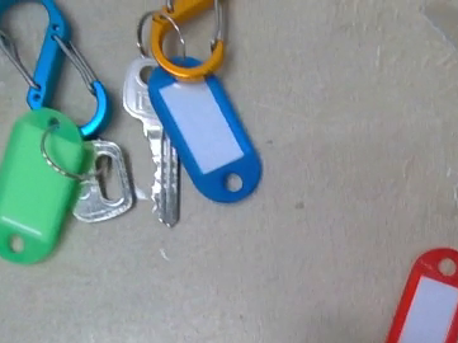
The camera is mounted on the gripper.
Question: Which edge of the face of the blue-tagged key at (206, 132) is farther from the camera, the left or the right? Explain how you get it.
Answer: Normal (right, down, forward): (-0.14, -0.25, -0.96)
Result: Left

